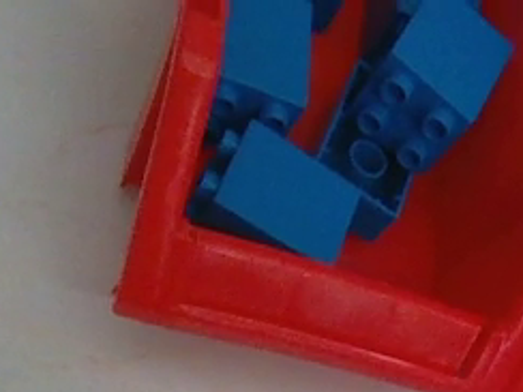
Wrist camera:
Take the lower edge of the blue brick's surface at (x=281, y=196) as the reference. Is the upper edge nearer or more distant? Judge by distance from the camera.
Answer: more distant
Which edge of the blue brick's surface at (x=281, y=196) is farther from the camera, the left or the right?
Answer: right
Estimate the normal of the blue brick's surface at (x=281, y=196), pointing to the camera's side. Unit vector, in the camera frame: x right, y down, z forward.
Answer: (0.33, -0.46, -0.82)
